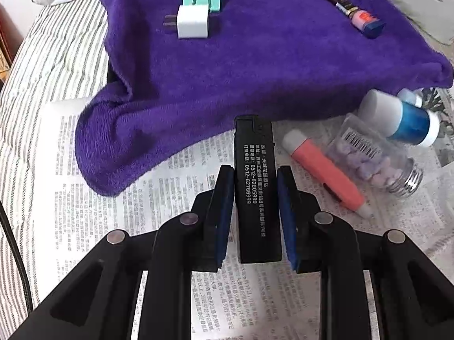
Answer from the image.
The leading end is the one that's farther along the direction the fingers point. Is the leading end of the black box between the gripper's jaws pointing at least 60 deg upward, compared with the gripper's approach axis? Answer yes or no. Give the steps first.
Ends: upper (250, 115); lower (262, 263)
Axis, lower to upper (right, down, forward): (-0.03, -0.96, 0.28)
Fingers: (0.10, -0.49, 0.87)
Result: no
